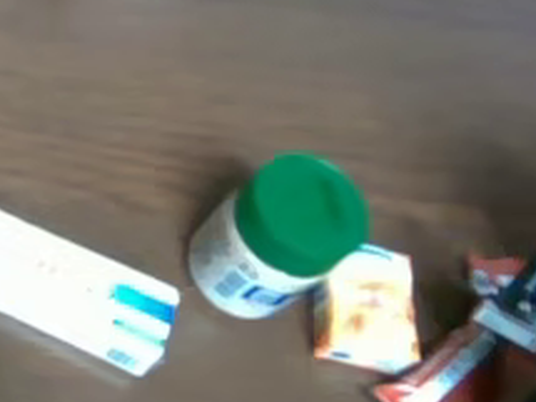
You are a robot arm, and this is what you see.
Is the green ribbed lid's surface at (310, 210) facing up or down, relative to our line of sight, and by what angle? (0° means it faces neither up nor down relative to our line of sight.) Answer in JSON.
{"direction": "up", "degrees": 29}
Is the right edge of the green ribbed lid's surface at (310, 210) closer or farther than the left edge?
farther
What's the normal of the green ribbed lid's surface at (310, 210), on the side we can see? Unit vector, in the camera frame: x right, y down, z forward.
(0.43, -0.44, -0.79)
